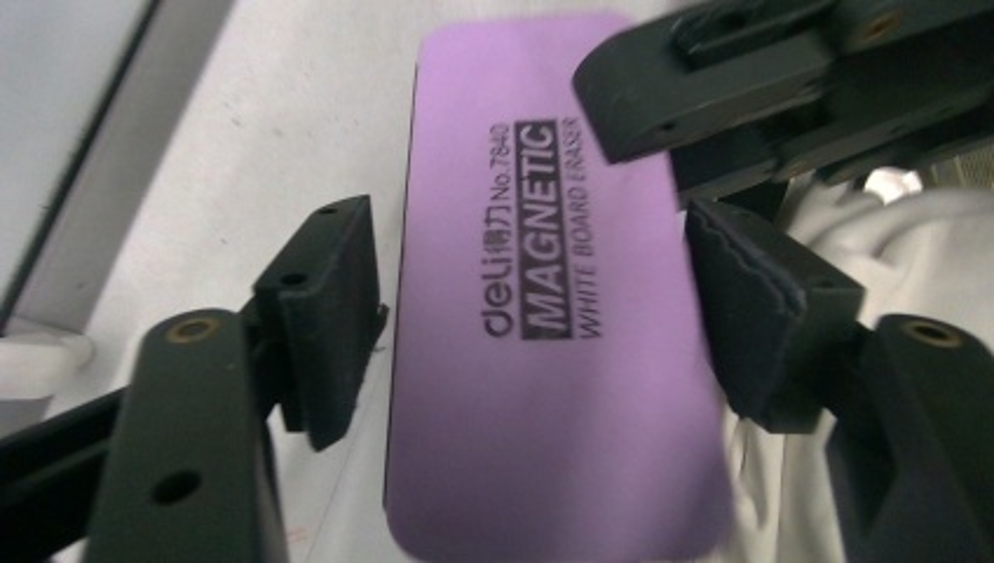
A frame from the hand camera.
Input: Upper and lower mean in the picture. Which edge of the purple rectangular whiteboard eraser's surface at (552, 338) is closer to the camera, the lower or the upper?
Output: lower
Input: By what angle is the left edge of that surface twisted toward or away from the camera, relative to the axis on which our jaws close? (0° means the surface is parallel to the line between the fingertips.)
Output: 3° away
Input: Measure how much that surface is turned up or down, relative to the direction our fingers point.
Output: 32° up
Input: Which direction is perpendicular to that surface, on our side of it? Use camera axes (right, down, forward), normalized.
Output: (-0.06, -0.26, -0.96)
